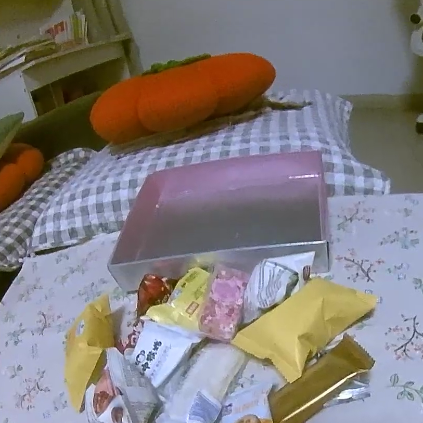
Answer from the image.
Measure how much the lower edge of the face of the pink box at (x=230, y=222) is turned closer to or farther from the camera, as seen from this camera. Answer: 54° closer to the camera
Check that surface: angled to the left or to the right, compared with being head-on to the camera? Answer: to the left
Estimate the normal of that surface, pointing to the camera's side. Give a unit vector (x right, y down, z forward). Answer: (-0.26, -0.80, -0.54)
